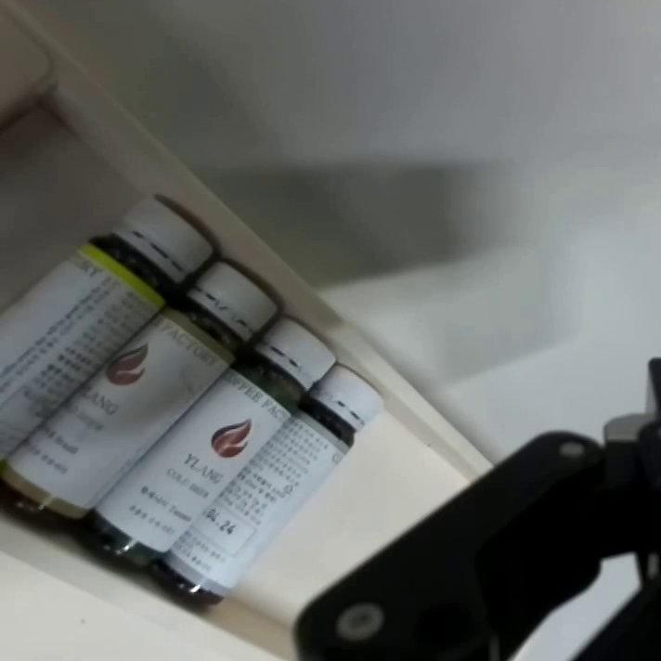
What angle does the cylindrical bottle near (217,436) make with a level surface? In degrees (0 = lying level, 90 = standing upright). 3°
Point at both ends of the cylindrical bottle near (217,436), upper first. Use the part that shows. (310,332) and (108,559)
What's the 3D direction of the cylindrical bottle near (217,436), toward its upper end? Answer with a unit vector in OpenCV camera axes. (0.62, -0.76, 0.22)
